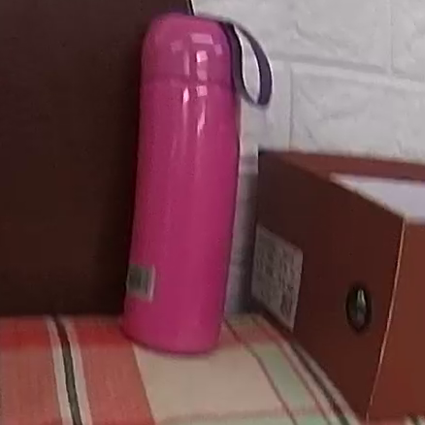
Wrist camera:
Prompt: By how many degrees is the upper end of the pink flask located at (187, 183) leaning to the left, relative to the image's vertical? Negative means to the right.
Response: -7

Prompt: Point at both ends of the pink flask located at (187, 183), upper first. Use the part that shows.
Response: (199, 16) and (160, 350)

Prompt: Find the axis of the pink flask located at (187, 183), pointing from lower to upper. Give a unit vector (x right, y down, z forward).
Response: (0.17, -0.99, -0.01)

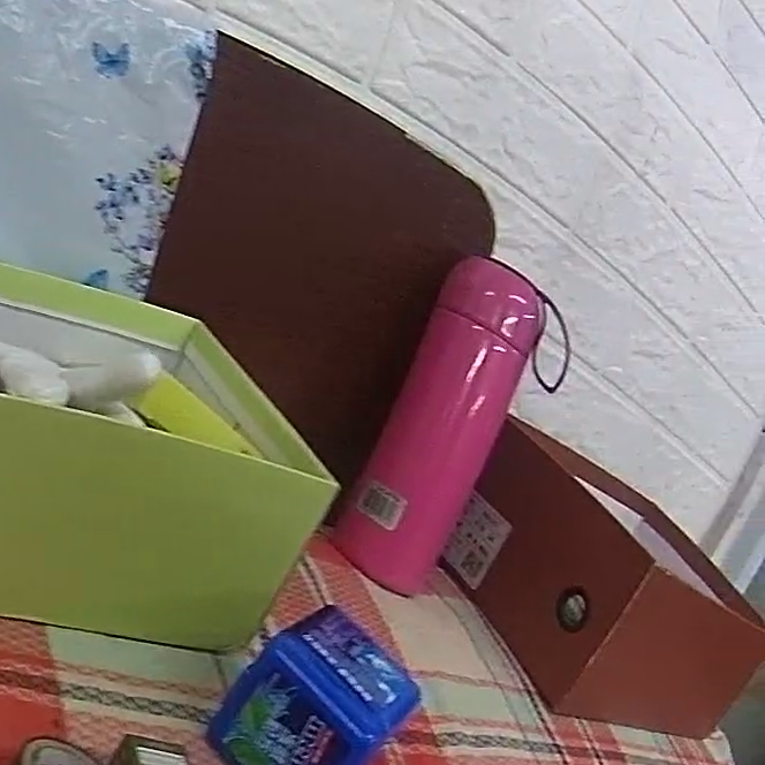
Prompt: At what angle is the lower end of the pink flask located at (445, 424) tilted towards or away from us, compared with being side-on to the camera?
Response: towards us by 3 deg

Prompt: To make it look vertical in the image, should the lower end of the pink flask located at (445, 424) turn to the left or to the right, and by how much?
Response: turn it to the right by 24 deg

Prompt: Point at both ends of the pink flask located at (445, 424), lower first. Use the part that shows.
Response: (369, 578) and (508, 267)

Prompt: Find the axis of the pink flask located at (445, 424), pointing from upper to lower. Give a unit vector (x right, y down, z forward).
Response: (-0.45, 0.89, -0.05)

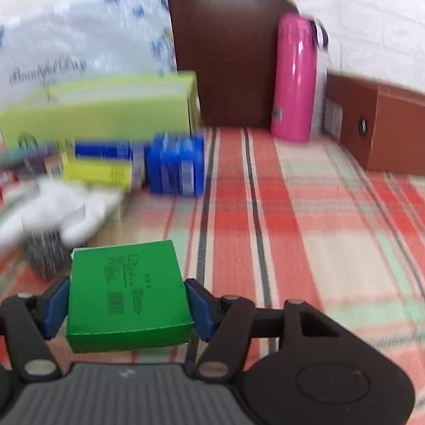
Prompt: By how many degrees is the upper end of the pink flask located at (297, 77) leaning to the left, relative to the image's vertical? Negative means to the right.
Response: -7

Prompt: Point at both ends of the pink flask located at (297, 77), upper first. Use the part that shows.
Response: (302, 14) and (287, 140)

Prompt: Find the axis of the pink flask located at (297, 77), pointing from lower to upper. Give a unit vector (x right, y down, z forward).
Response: (0.20, -0.90, -0.40)

